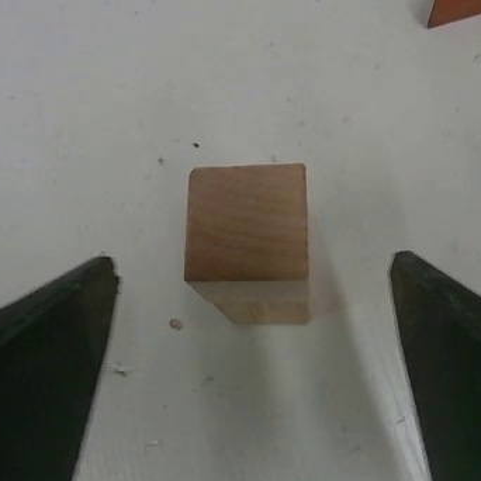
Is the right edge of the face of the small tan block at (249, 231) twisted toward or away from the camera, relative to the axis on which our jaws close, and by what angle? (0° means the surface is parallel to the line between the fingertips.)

toward the camera by 3°

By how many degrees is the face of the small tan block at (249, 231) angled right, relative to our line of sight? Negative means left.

-7

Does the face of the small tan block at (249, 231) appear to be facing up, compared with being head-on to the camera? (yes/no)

yes

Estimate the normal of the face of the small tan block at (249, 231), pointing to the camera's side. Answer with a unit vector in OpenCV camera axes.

(-0.12, -0.28, -0.95)

